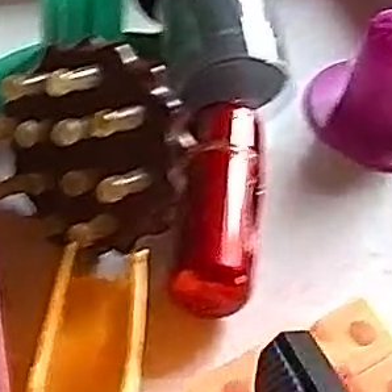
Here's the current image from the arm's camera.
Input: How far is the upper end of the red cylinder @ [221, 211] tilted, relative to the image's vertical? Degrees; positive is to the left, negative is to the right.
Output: -6
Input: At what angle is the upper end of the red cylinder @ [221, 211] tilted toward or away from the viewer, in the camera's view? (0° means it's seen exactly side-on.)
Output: away from the viewer by 35 degrees
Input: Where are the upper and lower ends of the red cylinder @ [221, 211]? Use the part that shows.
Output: [230, 104] and [209, 318]
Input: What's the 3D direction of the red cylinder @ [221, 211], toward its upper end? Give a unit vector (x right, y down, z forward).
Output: (0.10, -0.82, 0.57)
